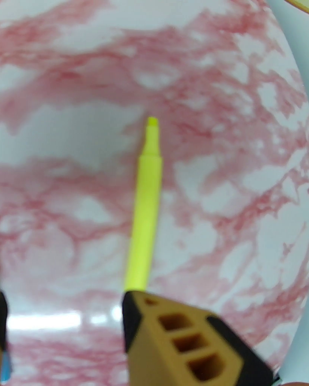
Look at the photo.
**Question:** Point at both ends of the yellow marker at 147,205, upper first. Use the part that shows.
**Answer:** 153,117 and 133,292

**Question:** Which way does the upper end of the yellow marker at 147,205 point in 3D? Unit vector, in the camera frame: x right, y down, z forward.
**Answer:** [0.10, -1.00, 0.00]

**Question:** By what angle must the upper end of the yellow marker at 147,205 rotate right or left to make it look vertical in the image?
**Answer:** Turn it left by 6°

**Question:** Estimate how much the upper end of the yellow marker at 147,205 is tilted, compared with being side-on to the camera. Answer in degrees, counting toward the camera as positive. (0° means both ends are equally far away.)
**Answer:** 3

